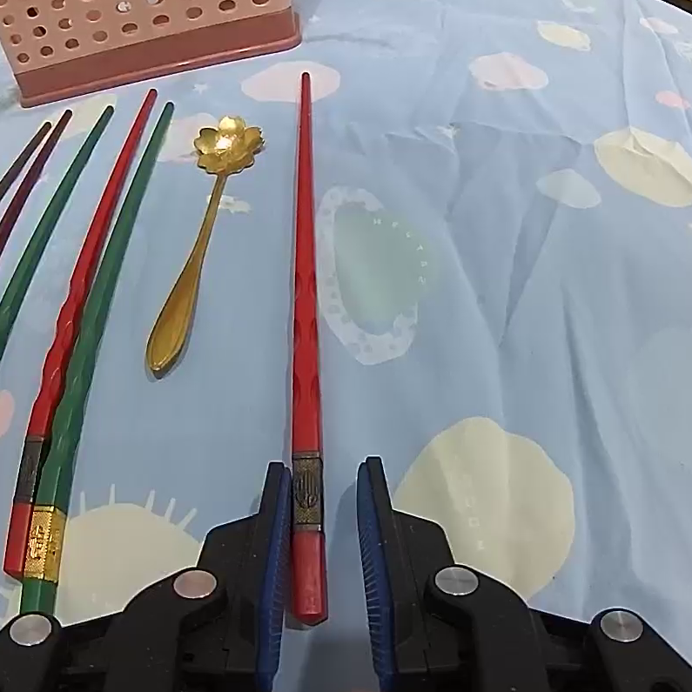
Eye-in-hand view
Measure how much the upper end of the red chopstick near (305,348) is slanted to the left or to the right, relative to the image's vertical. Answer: 0°
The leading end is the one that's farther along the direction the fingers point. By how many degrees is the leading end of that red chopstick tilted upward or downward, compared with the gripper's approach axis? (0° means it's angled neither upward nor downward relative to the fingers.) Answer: 39° up
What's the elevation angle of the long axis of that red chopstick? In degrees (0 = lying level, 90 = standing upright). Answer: 2°
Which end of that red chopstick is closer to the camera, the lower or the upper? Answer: lower
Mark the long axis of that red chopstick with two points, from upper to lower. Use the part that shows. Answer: (305,71) and (309,625)
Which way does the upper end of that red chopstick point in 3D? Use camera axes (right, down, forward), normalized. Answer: (-0.05, -0.81, 0.59)
